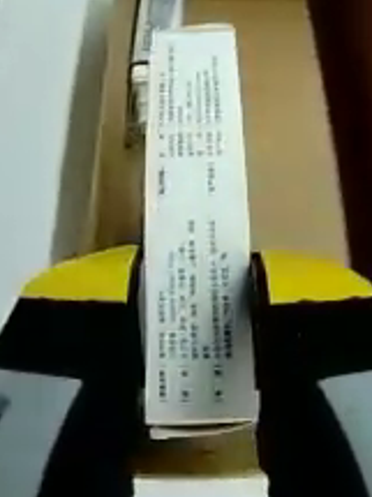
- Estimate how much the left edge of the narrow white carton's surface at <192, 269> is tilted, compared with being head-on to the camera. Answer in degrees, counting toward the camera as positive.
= -2
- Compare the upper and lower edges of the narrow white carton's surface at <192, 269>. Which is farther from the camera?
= The upper edge.
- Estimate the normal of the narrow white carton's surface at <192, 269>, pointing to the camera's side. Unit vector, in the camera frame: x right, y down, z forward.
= [-0.04, -0.22, -0.97]
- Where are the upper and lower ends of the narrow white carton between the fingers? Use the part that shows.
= <196, 26> and <195, 436>
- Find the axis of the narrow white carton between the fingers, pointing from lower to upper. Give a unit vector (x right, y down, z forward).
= [0.01, -0.98, 0.22]
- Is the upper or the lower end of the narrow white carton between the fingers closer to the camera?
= The lower end.
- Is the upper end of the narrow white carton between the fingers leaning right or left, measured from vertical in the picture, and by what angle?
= 0 deg.
